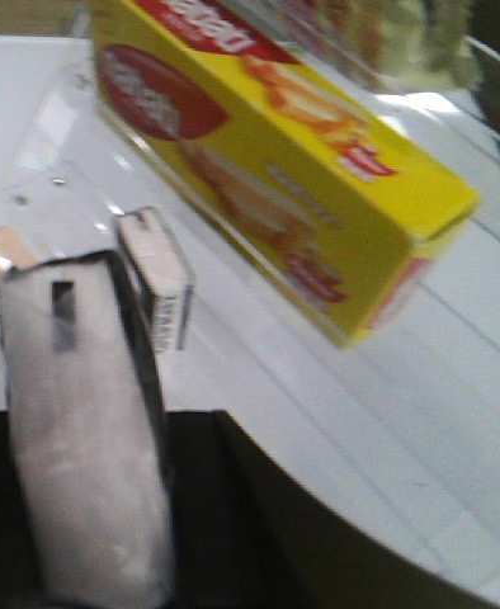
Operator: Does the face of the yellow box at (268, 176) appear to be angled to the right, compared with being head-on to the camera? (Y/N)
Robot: N
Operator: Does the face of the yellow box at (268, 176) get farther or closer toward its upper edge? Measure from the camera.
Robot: Closer
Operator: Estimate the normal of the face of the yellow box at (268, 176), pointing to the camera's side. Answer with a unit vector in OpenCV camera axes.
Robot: x=-0.70, y=0.54, z=-0.46
